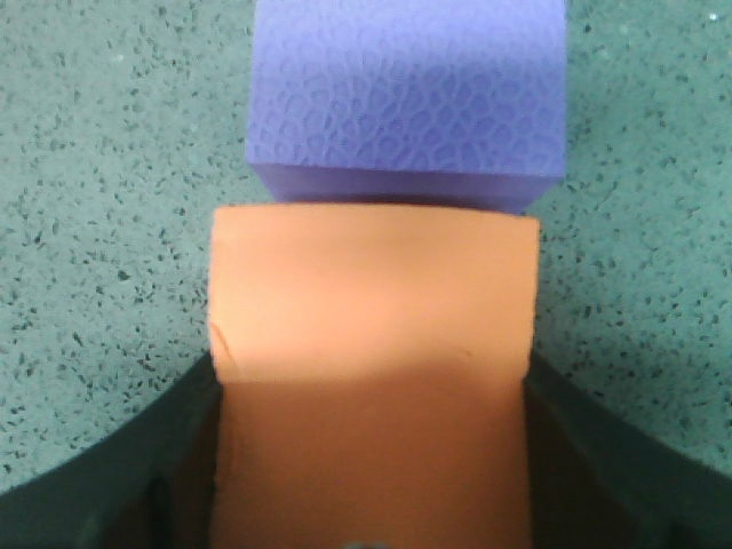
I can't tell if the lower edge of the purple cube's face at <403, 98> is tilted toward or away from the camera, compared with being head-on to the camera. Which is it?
toward the camera
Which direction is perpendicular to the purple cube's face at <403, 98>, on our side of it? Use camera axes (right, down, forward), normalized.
[-0.04, -0.11, -0.99]
